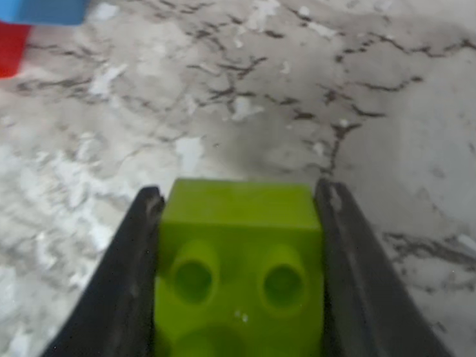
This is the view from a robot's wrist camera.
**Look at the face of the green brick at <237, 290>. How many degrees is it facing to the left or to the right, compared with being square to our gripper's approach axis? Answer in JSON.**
{"direction": "right", "degrees": 1}

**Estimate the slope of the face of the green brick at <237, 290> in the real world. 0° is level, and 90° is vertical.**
11 deg

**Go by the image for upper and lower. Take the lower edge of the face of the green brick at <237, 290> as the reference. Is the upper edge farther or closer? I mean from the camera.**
Closer

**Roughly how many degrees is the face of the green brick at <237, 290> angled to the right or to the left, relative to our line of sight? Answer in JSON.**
{"direction": "right", "degrees": 2}

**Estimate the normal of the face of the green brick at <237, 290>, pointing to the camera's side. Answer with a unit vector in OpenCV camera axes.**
[0.03, 0.22, -0.97]

